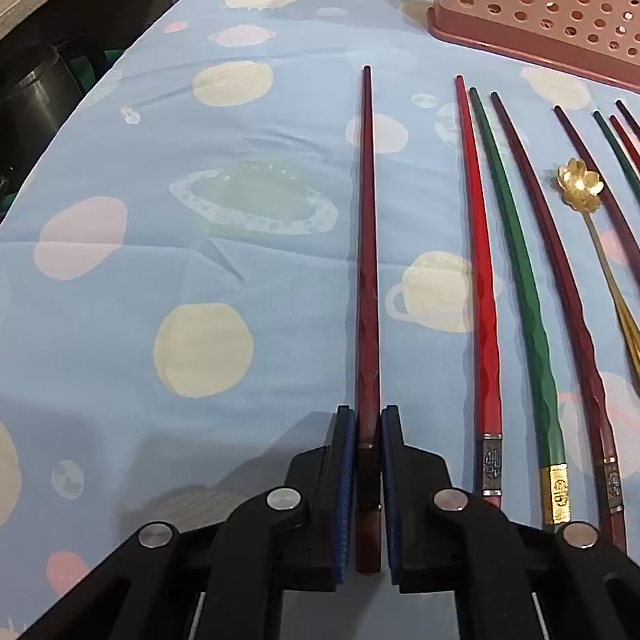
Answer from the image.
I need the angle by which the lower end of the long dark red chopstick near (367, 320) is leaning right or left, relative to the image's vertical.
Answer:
0 degrees.
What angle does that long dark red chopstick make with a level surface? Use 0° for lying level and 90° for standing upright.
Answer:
1 degree.
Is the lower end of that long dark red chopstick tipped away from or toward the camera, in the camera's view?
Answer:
Toward.
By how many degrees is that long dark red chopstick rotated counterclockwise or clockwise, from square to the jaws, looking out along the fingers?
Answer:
0 degrees.
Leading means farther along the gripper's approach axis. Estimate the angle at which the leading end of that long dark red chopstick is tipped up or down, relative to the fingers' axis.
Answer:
47 degrees up.
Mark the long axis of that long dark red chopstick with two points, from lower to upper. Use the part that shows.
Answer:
(368, 574) and (367, 66)
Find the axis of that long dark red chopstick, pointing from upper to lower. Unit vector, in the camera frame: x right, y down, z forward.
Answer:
(-0.05, 0.90, -0.43)
